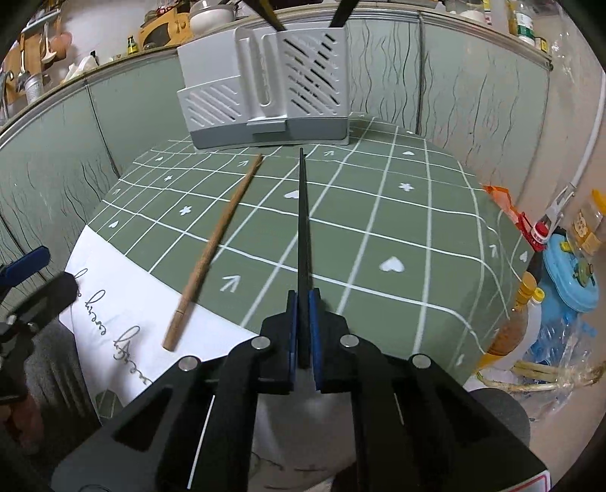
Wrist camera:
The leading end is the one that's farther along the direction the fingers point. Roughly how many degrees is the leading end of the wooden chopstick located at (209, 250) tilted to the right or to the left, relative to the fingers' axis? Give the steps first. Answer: Ends: upper (262, 155); lower (168, 350)
Axis, lower to upper (right, down, forward): (0.13, -0.74, 0.66)
Fingers: (-0.01, -0.27, 0.96)
Result: 9° right
